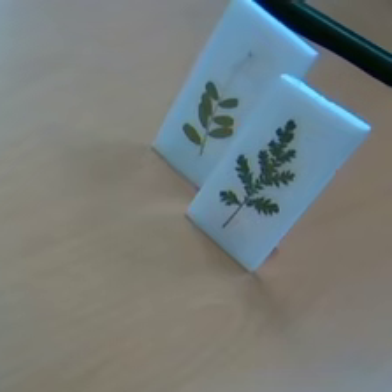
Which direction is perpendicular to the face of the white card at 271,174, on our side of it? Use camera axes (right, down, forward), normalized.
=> x=-0.55, y=0.21, z=-0.81
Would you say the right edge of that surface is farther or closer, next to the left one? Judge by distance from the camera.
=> Closer
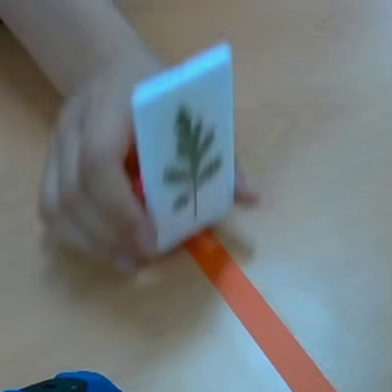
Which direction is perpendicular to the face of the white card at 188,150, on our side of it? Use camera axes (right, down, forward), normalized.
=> x=0.60, y=0.46, z=-0.66
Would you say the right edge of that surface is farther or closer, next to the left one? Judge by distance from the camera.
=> Farther
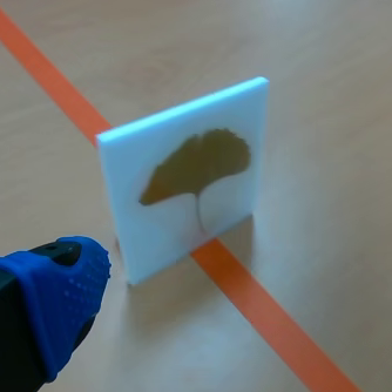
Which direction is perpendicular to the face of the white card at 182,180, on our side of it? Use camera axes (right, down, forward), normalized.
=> x=0.54, y=0.59, z=-0.60
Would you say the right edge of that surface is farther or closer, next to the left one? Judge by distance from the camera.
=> Farther
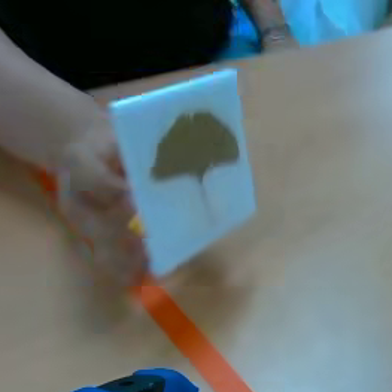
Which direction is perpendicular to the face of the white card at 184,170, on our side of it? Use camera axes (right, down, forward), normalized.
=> x=0.66, y=0.22, z=-0.72
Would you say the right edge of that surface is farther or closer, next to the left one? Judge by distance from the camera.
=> Farther
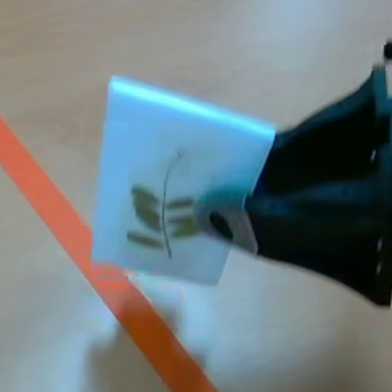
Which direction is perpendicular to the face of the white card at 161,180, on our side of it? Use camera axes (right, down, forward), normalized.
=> x=-0.12, y=0.55, z=-0.83
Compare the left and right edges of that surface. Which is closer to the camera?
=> Right
